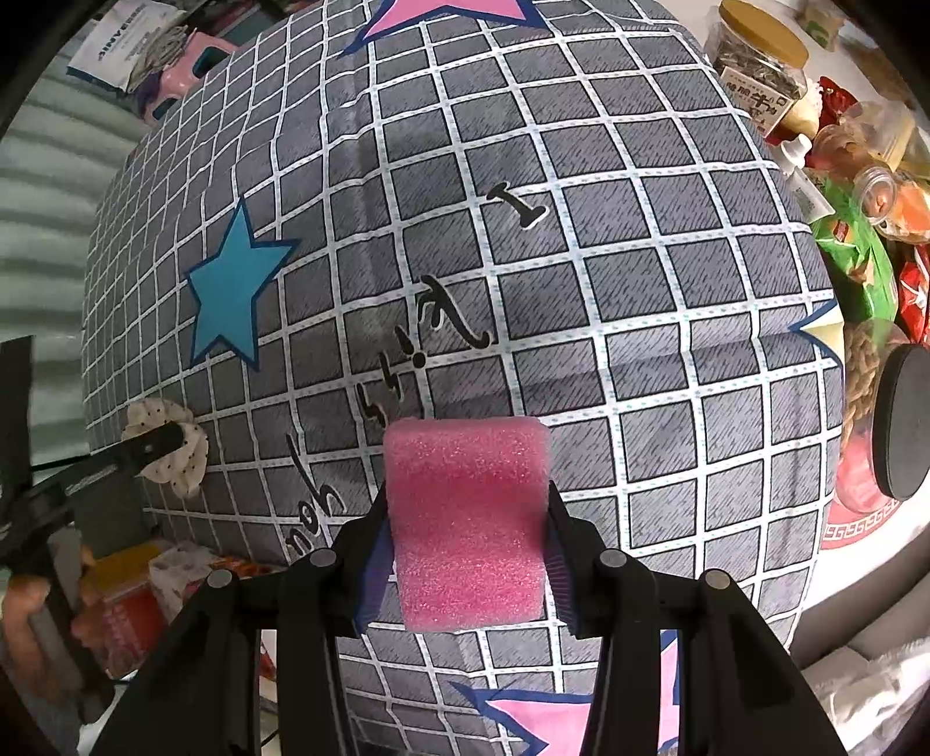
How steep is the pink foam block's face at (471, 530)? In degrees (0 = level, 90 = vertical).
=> 17°
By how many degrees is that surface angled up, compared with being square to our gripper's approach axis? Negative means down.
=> 15
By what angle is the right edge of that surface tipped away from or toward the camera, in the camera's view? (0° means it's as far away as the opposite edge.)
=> 4° away
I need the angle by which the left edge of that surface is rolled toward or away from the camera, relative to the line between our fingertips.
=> 3° toward
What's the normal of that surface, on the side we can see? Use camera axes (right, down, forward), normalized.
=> (0.04, -0.05, -1.00)
